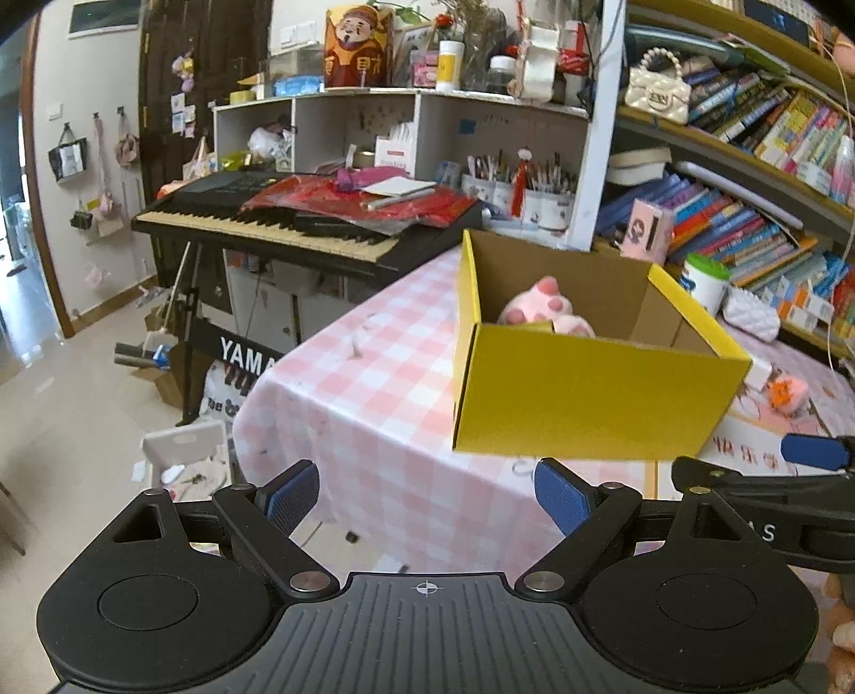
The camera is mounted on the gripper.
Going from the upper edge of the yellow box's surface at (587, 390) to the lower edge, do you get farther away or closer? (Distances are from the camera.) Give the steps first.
Normal (right, down, forward): [-0.06, 0.55, -0.83]
Result: Farther away
